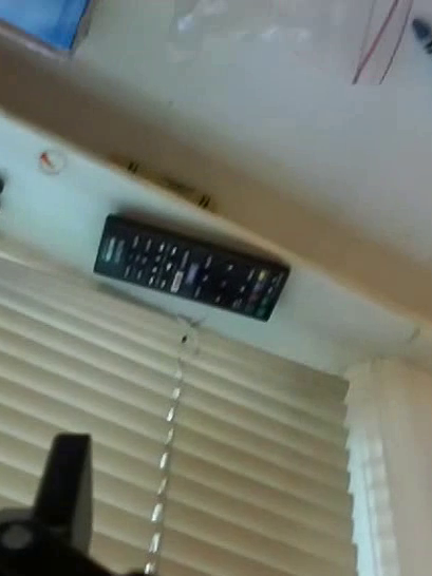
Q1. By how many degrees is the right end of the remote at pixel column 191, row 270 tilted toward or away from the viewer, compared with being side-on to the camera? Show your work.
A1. Ends: right column 282, row 295; left column 100, row 244
Axis, left to right (right, down, forward): (0.95, 0.27, 0.13)
Result: away from the viewer by 6°

